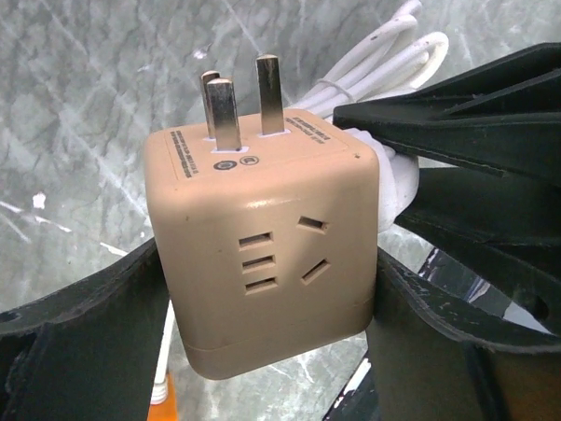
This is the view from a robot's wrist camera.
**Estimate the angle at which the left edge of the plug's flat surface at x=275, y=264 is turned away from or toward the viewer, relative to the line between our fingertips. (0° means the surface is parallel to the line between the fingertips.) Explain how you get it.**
Normal (right, down, forward): (0.30, 0.42, -0.86)
Line between the fingertips: (1.00, 0.01, -0.02)
Result: 19 deg toward.

